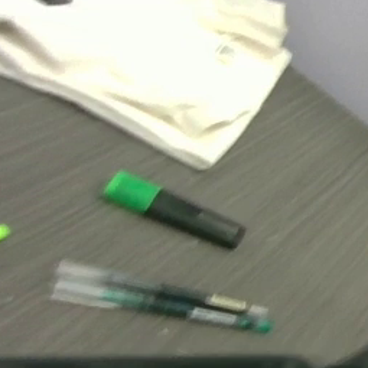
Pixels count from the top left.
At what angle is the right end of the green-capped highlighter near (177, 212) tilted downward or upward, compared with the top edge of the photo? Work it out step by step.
Ends: right (240, 240); left (108, 182)
Result: 24 degrees downward
